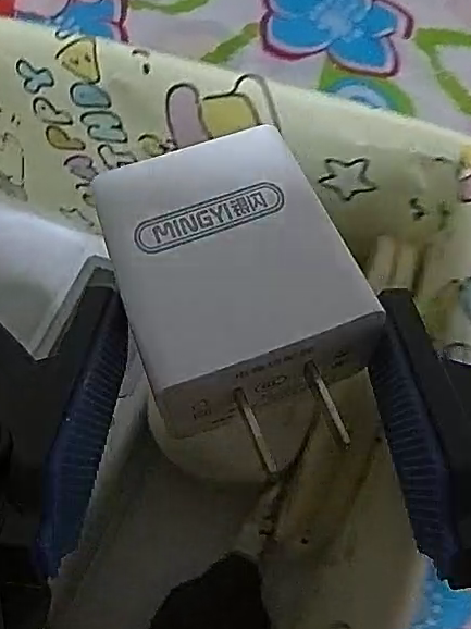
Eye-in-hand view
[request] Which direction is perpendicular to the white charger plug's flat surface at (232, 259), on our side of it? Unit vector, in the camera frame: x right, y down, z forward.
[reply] x=-0.03, y=-0.44, z=-0.90
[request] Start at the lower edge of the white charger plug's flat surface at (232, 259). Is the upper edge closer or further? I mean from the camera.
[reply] Further.
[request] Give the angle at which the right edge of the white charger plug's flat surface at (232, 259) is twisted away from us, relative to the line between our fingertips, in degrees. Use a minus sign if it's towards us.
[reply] -1
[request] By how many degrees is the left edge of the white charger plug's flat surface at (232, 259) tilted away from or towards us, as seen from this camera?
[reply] Away by 2°.
